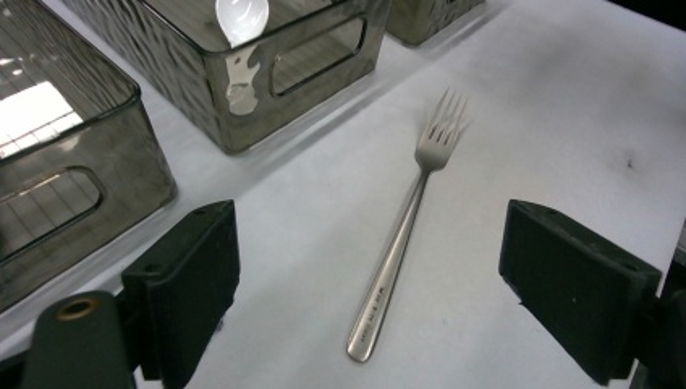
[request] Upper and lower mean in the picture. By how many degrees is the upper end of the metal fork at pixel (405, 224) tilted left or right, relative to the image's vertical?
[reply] Right by 20°.
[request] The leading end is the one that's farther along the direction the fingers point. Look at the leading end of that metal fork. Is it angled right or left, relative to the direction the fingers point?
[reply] Right.
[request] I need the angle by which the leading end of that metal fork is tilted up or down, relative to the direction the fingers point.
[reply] Up by 35°.
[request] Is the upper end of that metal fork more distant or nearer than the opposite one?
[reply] More distant.
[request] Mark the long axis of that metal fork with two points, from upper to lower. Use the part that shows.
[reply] (454, 89) and (354, 361)
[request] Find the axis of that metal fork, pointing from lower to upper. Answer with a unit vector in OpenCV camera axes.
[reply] x=0.39, y=-0.74, z=0.55
